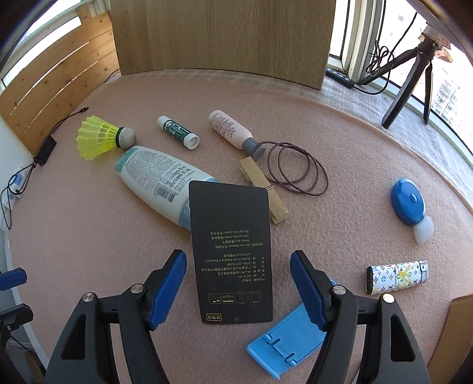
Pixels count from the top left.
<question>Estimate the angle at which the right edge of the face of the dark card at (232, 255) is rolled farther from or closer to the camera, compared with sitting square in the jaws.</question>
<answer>2 degrees farther from the camera</answer>
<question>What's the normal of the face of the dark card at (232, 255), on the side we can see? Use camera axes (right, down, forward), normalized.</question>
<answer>[0.03, -0.13, -0.99]</answer>
